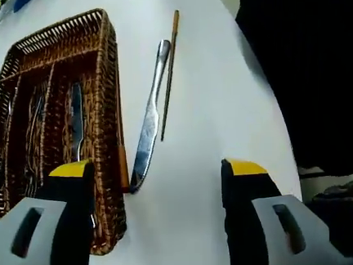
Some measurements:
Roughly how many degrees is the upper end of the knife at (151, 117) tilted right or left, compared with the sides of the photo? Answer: 10 degrees right
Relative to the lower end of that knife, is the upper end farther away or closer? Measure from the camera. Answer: farther away
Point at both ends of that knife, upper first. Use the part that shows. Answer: (164, 39) and (136, 194)
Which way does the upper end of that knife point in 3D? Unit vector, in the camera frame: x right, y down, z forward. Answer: [0.13, -0.97, 0.20]
